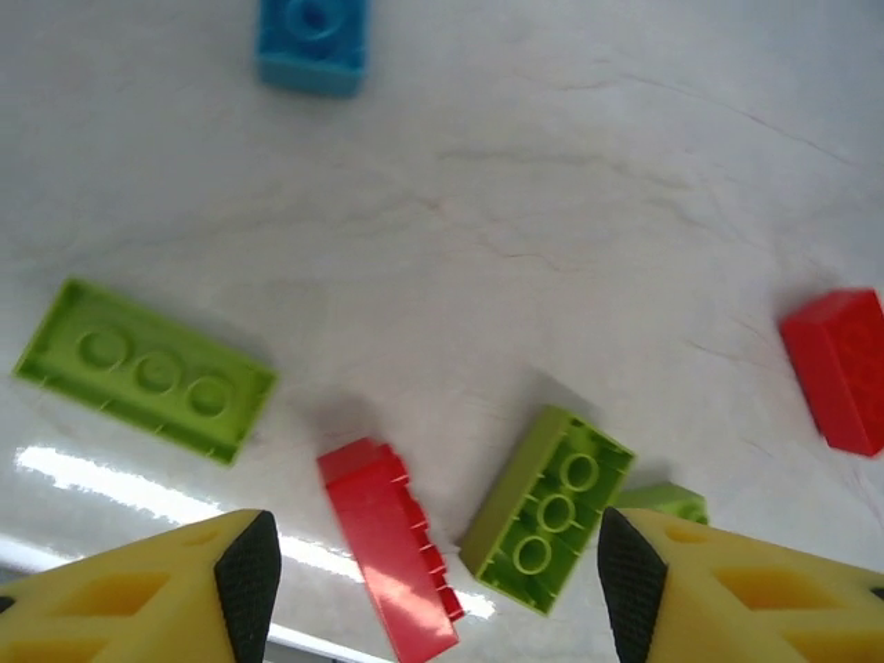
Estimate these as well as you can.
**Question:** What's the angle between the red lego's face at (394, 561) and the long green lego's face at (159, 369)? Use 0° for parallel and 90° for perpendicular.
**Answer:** 2 deg.

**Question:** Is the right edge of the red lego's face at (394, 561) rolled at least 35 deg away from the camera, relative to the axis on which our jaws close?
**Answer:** Nope.

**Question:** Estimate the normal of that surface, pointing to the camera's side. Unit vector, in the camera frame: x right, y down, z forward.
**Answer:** x=0.29, y=0.03, z=-0.96

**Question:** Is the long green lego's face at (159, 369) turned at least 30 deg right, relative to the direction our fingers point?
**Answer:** Nope.

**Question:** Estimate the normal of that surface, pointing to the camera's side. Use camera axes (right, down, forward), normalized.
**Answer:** x=0.32, y=0.04, z=-0.95

